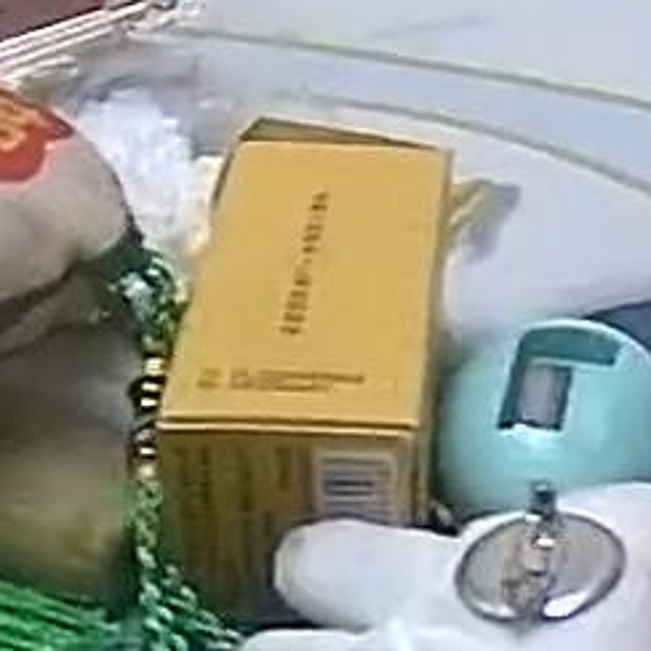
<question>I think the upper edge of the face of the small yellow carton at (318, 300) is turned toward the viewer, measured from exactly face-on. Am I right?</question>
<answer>nope</answer>
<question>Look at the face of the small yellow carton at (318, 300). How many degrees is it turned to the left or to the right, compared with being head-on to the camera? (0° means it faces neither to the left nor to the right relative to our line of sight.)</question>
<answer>2 degrees left</answer>
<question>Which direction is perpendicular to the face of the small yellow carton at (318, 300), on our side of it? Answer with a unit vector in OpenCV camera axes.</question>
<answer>[-0.02, -0.83, -0.55]</answer>
